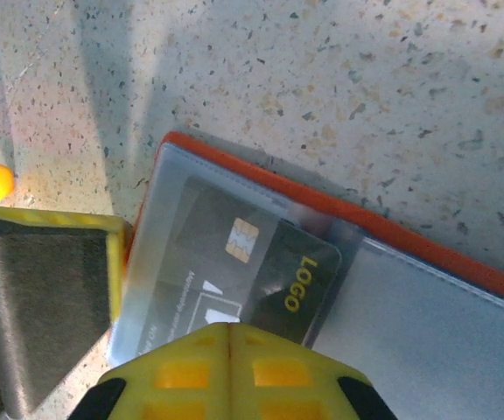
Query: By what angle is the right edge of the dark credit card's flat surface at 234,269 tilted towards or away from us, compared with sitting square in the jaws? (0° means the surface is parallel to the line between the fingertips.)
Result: Towards us by 31°
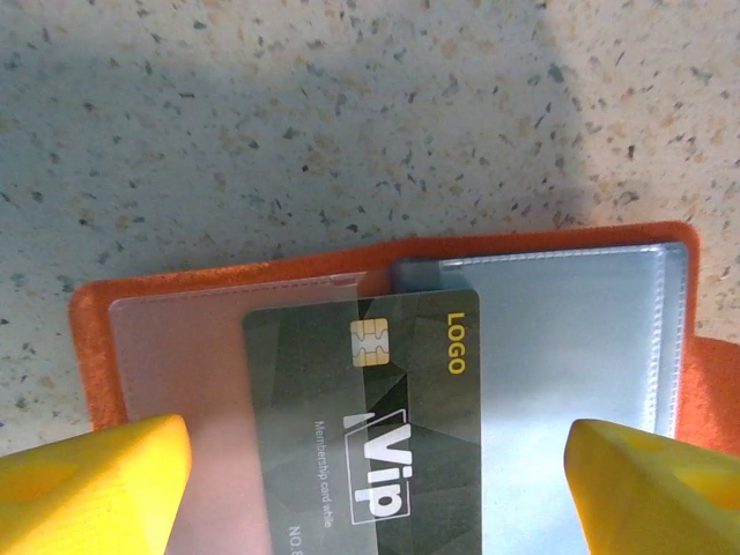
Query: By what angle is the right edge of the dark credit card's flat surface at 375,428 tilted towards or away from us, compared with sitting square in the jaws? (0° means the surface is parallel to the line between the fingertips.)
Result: Away from us by 8°
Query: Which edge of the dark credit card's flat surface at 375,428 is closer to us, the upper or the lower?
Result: The upper edge
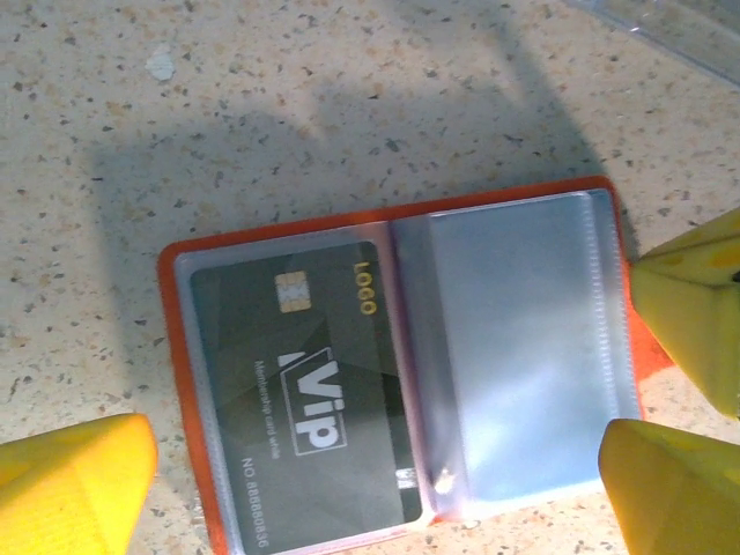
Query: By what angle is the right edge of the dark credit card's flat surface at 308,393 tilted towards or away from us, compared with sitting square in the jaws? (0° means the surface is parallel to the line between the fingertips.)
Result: Away from us by 8°
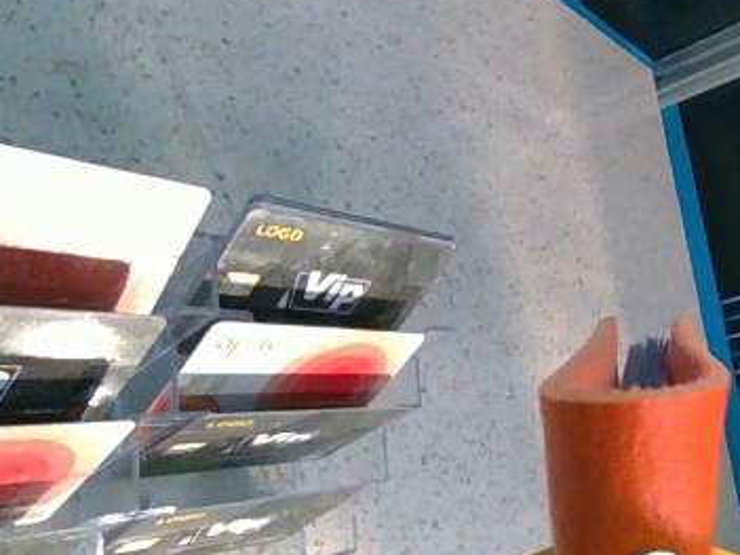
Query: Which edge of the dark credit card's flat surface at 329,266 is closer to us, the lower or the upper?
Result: The upper edge
